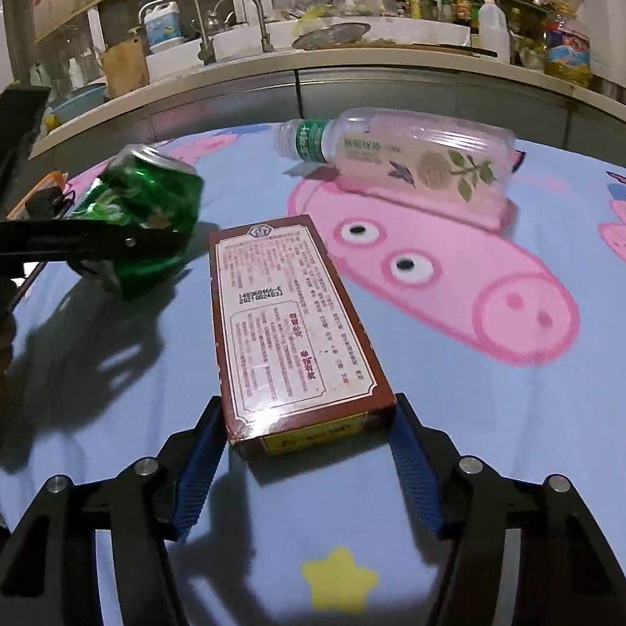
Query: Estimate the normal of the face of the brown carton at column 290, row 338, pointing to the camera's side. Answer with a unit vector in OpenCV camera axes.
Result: (-0.04, -0.64, -0.77)
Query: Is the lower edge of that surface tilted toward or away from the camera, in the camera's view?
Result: toward the camera
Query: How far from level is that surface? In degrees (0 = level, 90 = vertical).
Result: 6 degrees
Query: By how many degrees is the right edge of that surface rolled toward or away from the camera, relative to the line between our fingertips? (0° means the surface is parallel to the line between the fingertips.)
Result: toward the camera by 4 degrees
